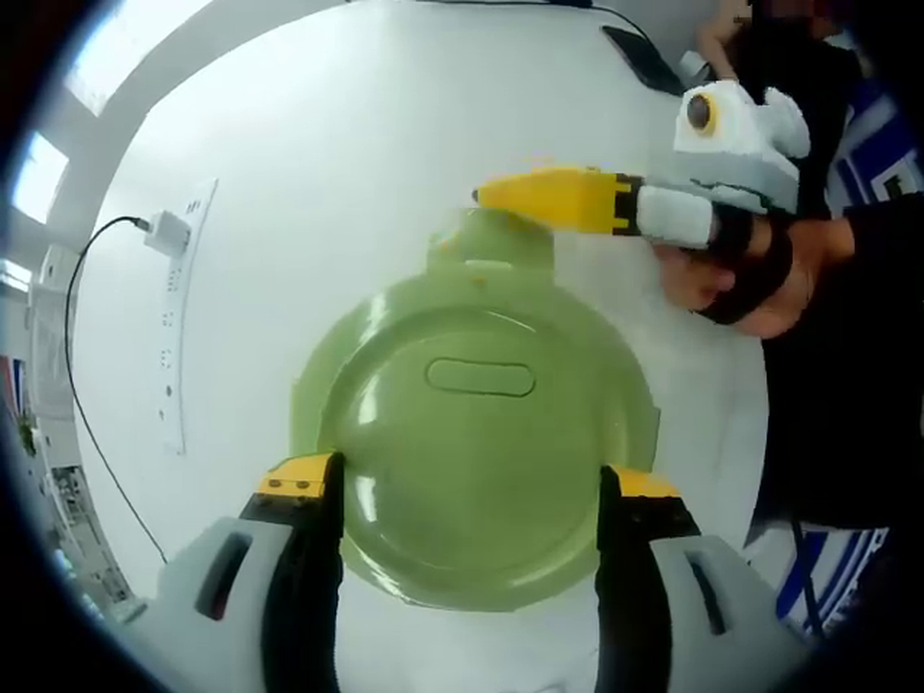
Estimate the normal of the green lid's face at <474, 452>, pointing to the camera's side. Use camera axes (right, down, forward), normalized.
x=-0.03, y=-0.10, z=-0.99

